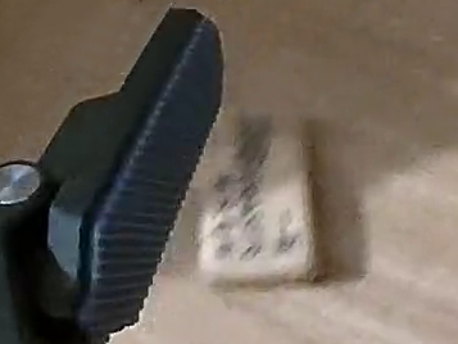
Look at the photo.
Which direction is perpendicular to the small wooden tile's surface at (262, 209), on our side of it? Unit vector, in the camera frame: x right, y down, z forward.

(-0.23, -0.36, -0.90)

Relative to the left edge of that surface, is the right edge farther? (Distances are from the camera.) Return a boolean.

False

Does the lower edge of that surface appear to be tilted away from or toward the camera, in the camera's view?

Toward

